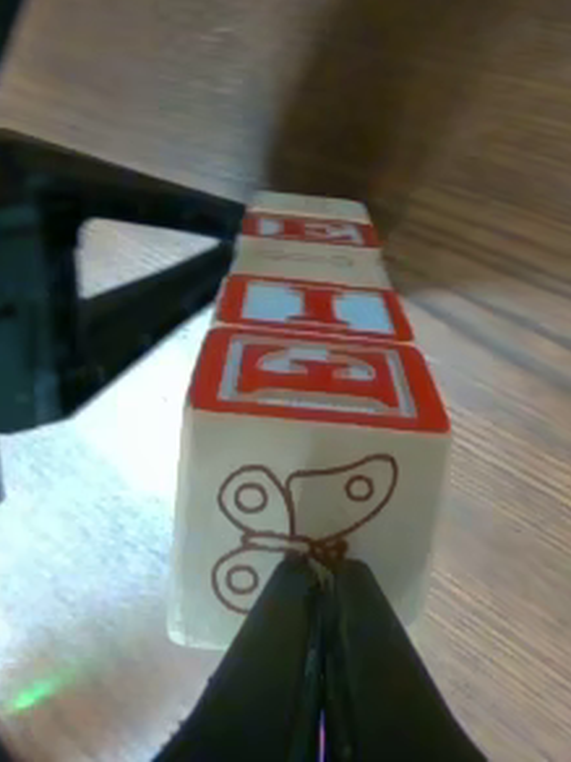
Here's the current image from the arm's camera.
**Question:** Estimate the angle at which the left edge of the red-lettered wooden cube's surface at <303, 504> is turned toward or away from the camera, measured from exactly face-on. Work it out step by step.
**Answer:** Normal (right, down, forward): (0.06, 0.28, -0.96)
Result: 5 degrees toward the camera

